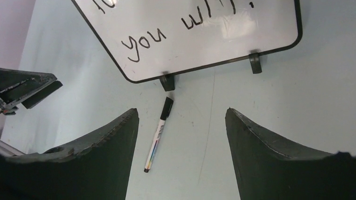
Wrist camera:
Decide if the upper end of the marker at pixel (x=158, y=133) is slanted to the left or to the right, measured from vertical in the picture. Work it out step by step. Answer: Ends: upper (x=170, y=98); lower (x=145, y=172)
Result: right
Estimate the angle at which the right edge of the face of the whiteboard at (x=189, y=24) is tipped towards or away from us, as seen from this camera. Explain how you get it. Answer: Normal (right, down, forward): x=-0.25, y=0.69, z=-0.68
Result: towards by 13°
